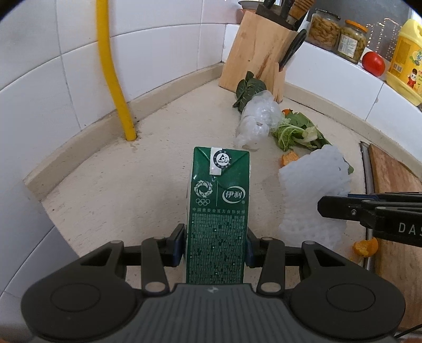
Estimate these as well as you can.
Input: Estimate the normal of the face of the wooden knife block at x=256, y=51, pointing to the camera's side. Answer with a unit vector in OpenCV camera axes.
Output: x=-0.62, y=0.53, z=-0.57
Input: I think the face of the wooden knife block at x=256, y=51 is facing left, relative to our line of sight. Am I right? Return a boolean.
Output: True
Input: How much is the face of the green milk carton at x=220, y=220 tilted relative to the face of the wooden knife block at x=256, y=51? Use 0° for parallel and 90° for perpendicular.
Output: 63 degrees.
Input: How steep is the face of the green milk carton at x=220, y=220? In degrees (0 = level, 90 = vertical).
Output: 34 degrees.
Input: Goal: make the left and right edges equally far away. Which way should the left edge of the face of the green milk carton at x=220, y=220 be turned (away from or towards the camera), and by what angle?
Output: Turn it away from the camera by 5 degrees.
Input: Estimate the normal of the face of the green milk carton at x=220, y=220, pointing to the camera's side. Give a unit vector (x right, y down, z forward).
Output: x=0.04, y=-0.16, z=-0.99
